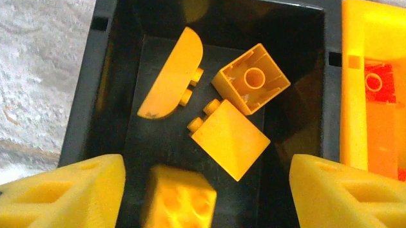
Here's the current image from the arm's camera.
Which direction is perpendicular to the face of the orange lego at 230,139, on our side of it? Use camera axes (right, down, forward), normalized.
x=0.10, y=-0.06, z=-0.99

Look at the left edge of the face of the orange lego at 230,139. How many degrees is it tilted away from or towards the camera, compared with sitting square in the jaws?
towards by 7 degrees

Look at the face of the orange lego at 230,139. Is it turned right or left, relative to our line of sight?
right

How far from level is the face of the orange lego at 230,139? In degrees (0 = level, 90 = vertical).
1 degree

